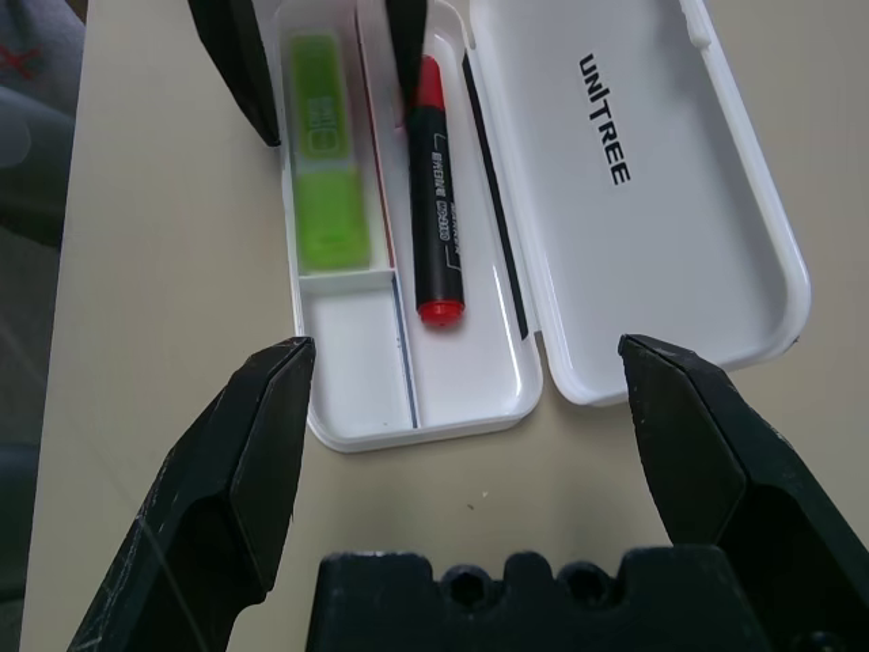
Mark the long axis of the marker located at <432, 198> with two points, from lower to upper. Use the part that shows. <440, 326> and <424, 56>
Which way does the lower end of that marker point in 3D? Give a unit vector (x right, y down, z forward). x=0.05, y=0.95, z=-0.32
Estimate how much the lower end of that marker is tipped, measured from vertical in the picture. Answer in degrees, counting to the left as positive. -3
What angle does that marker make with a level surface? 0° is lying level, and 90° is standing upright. 1°
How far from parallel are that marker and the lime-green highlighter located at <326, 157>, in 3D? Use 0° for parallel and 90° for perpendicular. 6°
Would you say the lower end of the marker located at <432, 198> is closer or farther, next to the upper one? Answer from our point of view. closer
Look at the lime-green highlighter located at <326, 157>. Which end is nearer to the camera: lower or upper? lower
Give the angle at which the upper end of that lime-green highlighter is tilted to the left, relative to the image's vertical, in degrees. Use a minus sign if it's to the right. 6
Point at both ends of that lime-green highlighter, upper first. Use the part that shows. <314, 32> and <338, 269>
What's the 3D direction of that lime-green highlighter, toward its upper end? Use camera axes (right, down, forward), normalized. x=-0.15, y=-0.95, z=0.27
